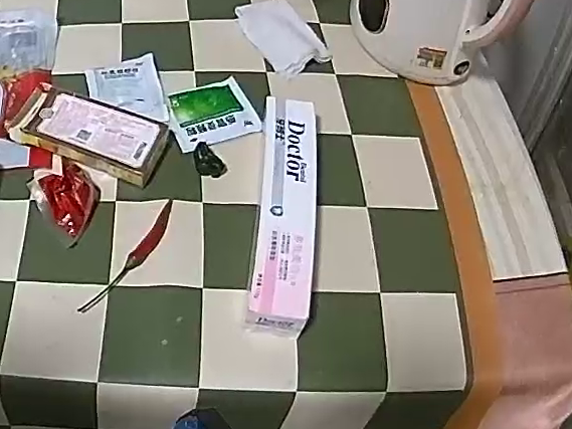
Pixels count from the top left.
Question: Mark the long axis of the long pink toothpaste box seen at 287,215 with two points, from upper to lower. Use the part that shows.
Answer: 290,96 and 276,335

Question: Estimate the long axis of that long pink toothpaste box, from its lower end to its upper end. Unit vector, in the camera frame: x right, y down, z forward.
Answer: [0.06, -0.82, 0.57]

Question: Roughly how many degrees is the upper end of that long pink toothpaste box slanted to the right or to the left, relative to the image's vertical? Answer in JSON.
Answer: {"direction": "right", "degrees": 3}

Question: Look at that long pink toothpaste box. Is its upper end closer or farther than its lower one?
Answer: Farther

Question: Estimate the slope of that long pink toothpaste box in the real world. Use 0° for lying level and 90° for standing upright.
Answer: 0°

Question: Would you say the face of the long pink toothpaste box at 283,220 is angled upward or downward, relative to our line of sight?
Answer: Up

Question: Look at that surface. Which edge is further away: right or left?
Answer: The right edge

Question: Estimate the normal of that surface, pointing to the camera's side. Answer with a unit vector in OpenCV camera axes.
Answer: [0.18, -0.56, -0.81]

